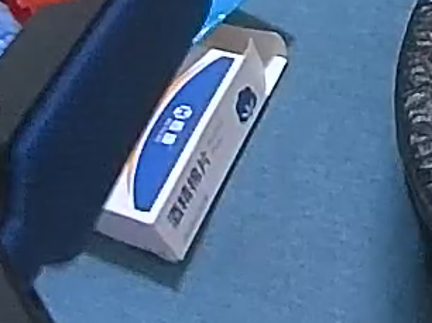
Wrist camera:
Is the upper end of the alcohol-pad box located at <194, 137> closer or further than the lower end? Further
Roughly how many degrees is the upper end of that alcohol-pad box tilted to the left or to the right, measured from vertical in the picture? To the right by 27 deg
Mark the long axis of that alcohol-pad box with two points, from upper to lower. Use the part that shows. <255, 21> and <135, 253>
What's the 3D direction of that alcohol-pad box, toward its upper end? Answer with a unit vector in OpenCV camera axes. x=0.40, y=-0.79, z=0.46
